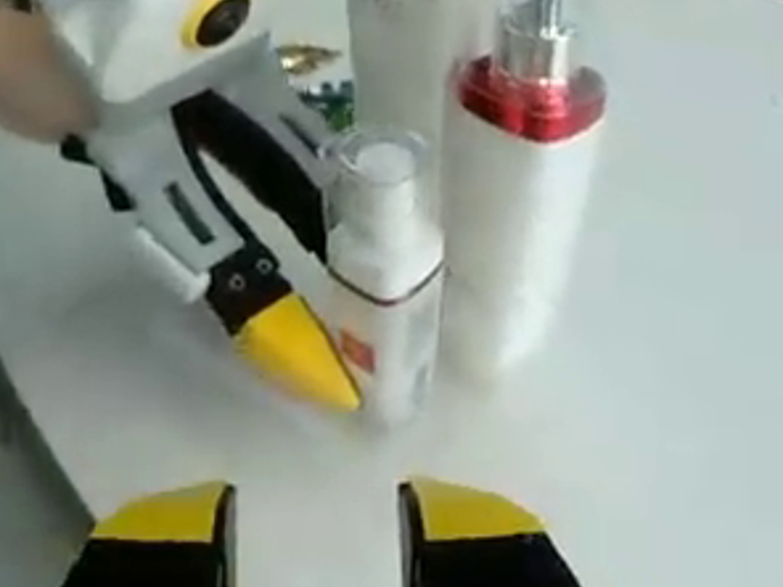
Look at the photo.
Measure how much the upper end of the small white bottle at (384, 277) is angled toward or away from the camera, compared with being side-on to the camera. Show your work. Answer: Ends: upper (372, 129); lower (392, 424)
Axis, lower to upper (right, down, forward): (-0.05, -0.78, -0.63)
Result: 40 deg toward
